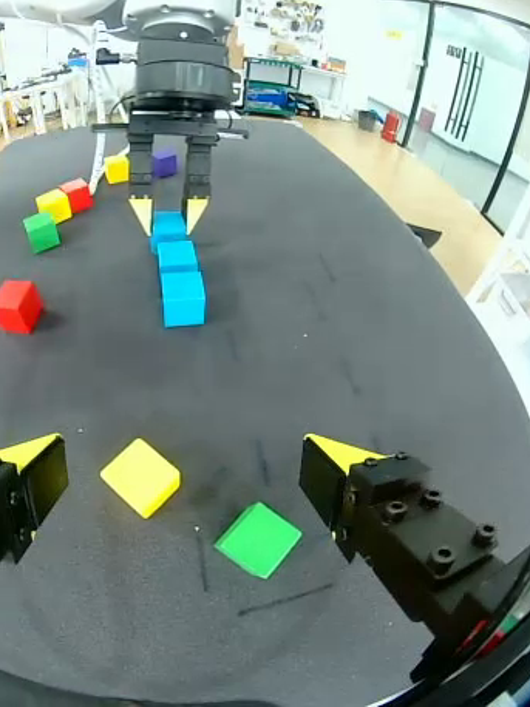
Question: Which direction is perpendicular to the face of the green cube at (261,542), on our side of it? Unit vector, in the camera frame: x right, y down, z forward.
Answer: x=0.19, y=-0.56, z=-0.80

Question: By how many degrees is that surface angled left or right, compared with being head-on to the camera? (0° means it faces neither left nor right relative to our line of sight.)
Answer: right by 12 degrees

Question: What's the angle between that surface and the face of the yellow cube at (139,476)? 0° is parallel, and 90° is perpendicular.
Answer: 0 degrees

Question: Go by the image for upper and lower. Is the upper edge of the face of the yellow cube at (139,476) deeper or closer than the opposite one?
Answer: deeper

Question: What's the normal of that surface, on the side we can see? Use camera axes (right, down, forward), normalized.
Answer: x=0.19, y=-0.57, z=-0.80

